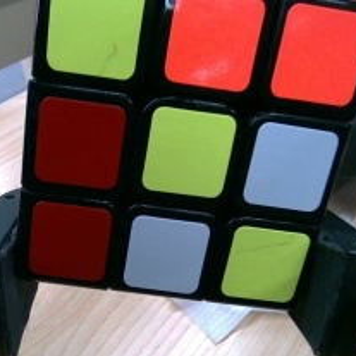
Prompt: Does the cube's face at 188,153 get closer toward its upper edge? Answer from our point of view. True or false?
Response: true

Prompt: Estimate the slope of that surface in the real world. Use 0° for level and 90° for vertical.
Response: 70°

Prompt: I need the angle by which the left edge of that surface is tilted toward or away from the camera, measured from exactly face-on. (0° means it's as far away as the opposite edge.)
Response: toward by 7°

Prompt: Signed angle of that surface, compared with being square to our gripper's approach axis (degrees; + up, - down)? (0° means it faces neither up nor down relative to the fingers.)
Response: -2

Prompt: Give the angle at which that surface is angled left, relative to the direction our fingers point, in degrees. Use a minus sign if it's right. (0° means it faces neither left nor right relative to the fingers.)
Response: 4

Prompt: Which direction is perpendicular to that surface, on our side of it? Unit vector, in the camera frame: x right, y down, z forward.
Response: x=0.10, y=0.27, z=-0.96

